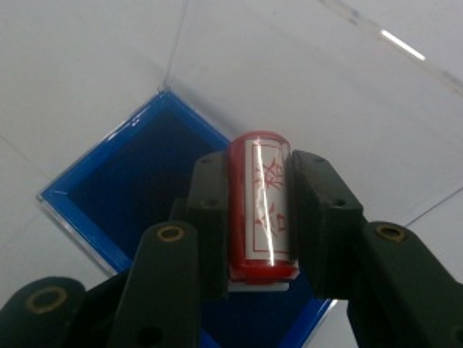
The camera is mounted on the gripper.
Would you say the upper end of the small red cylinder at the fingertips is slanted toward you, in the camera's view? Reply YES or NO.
NO
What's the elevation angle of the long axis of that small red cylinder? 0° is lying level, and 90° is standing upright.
1 deg
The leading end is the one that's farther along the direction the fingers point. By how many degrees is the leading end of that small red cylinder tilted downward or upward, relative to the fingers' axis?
49 deg up
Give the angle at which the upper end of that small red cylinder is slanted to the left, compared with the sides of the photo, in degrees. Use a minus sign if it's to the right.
2
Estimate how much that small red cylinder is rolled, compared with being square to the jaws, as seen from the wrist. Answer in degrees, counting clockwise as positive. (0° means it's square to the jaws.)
0
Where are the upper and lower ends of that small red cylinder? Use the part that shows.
(x=257, y=131) and (x=261, y=283)
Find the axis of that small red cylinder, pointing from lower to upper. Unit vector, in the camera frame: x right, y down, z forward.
[0.01, -0.93, 0.36]
